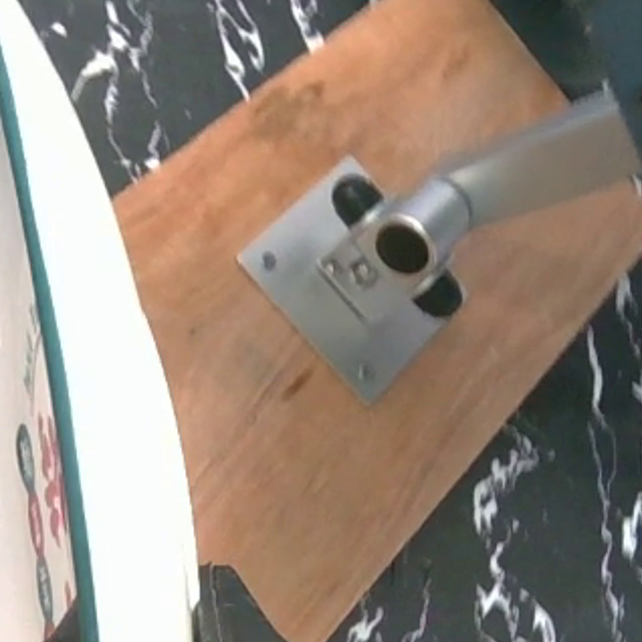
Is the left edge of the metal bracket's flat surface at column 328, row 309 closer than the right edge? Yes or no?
yes
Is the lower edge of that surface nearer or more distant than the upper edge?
nearer
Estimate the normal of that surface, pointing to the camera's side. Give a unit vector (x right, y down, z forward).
[0.47, -0.33, -0.82]
